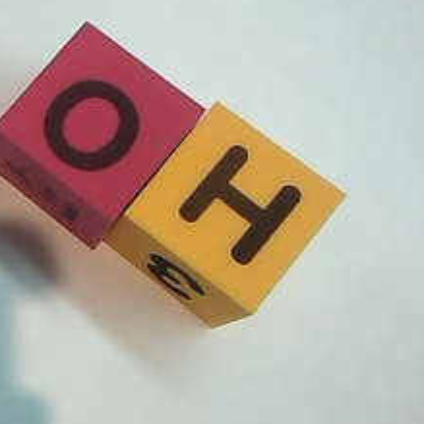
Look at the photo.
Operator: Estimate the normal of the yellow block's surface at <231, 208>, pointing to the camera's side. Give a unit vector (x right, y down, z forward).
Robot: x=0.24, y=-0.21, z=-0.95
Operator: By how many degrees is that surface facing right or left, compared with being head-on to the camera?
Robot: right by 15 degrees
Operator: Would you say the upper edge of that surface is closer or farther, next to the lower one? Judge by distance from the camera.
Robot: farther
